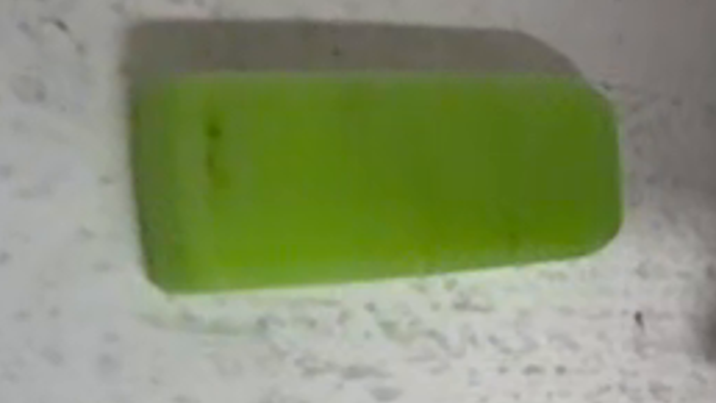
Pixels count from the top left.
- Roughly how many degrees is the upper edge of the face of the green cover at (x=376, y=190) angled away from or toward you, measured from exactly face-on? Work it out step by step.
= Normal (right, down, forward): [0.68, -0.05, -0.74]
Result: 4 degrees away from me.
